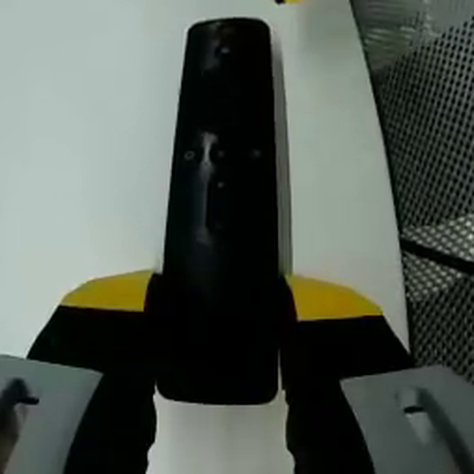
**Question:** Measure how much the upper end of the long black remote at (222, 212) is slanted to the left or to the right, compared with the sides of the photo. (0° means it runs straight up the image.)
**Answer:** right by 4 deg

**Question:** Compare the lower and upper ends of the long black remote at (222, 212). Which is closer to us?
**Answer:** lower

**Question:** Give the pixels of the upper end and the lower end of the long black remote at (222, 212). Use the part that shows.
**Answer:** (235, 18) and (207, 402)

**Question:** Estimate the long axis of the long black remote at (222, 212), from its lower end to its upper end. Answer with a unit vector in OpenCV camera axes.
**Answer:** (0.06, -0.98, 0.16)

